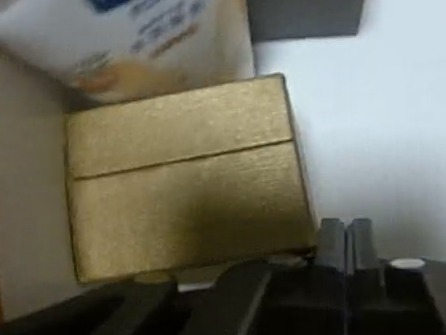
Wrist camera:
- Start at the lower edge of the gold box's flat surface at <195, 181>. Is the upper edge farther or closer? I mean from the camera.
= Farther
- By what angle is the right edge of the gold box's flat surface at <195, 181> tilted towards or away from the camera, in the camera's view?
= 9° towards
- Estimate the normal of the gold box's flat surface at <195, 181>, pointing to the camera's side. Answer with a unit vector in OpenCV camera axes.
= (-0.11, -0.16, -0.98)
